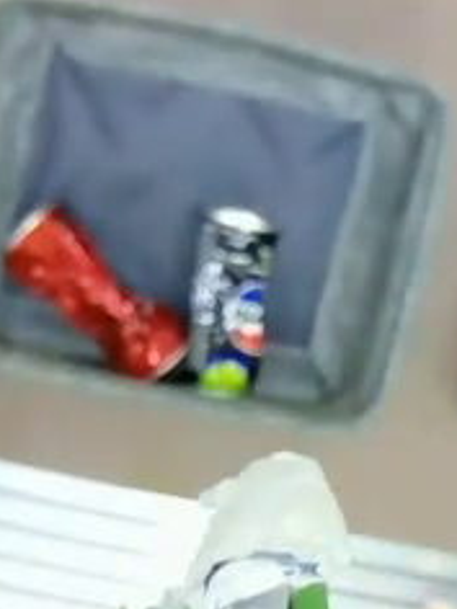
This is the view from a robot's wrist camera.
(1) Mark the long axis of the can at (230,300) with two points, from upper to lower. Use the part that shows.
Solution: (240,207) and (220,394)
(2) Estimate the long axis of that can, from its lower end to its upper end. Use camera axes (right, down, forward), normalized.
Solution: [0.11, -0.99, -0.10]
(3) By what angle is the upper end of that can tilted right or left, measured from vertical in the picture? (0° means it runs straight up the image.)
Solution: 6 degrees right.
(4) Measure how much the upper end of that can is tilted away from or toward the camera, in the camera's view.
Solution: 6 degrees toward.
